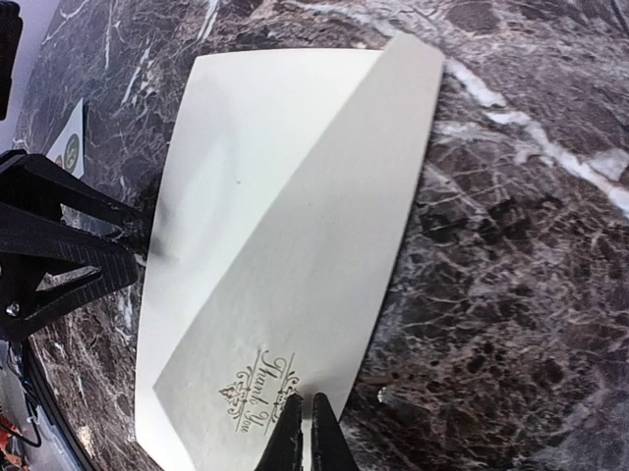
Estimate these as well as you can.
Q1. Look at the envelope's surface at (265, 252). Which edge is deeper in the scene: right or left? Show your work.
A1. Normal (right, down, forward): [-0.50, -0.04, -0.87]
Result: left

